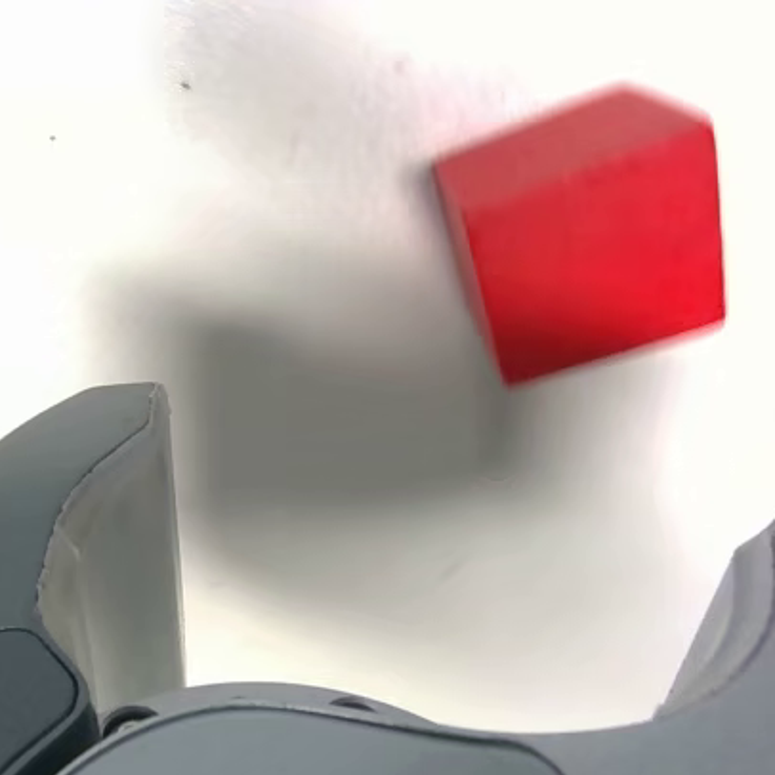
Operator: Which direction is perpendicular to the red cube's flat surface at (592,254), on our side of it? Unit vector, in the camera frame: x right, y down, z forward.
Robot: [0.07, 0.48, -0.87]
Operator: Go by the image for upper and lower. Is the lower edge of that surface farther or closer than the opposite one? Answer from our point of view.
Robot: Farther.
